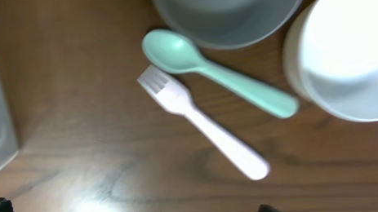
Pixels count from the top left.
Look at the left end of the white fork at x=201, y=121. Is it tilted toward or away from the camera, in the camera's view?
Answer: Toward the camera.
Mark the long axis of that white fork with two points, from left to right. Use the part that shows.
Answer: x=144, y=71 and x=264, y=176
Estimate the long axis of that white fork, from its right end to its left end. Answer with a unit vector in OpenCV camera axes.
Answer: [-0.73, -0.65, -0.22]
